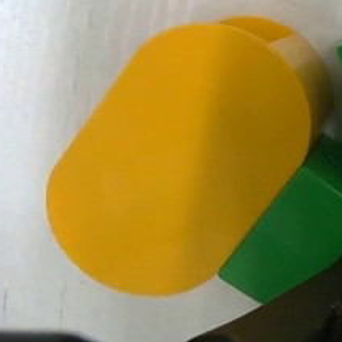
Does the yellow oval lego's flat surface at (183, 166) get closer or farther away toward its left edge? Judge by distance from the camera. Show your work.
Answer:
Normal (right, down, forward): (-0.33, 0.27, -0.90)
Result: farther away
